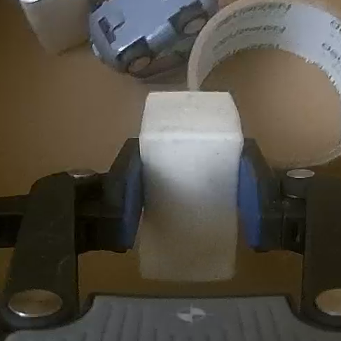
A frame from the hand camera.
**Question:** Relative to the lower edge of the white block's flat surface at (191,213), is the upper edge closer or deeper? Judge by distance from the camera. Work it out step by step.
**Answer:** Normal (right, down, forward): (0.00, 0.55, -0.83)
Result: closer

